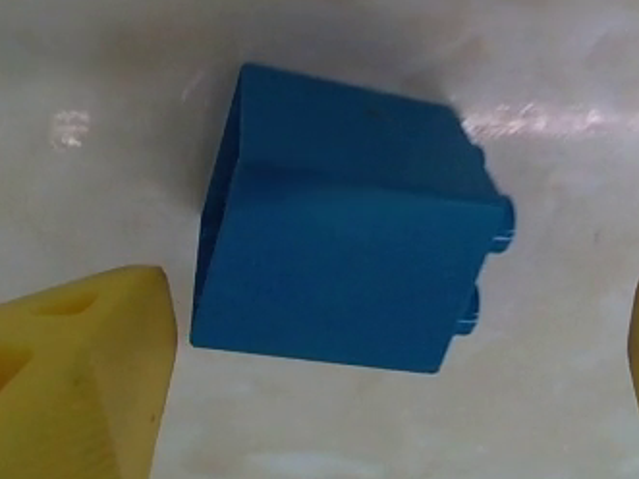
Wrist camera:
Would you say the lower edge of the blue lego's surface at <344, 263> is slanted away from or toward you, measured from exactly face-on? away
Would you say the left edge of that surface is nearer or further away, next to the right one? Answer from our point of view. nearer
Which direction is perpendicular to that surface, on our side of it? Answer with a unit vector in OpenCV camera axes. x=0.08, y=0.58, z=-0.81
